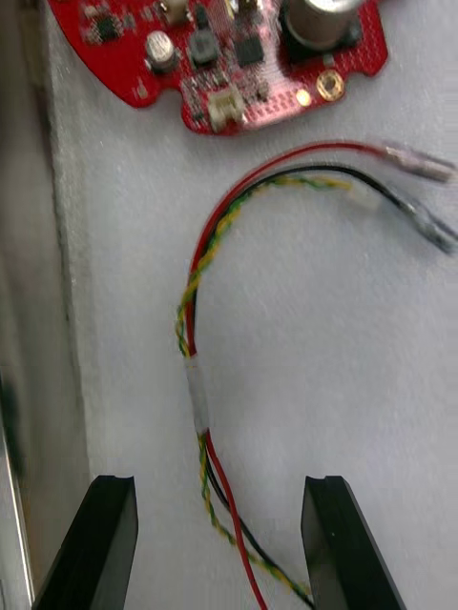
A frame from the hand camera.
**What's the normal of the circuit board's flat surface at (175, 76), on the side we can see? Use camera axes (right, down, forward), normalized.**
[-0.03, 0.20, -0.98]

